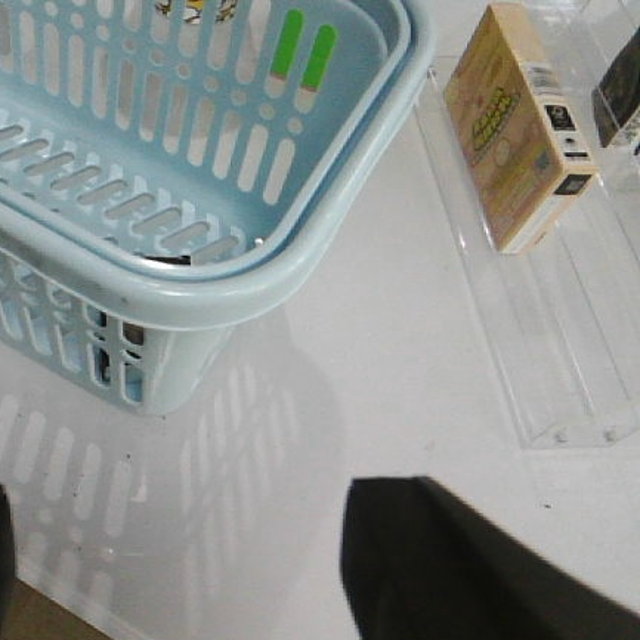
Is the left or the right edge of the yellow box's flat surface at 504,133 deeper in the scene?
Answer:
left
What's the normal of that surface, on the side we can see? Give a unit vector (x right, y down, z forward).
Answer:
[-0.95, 0.02, -0.32]
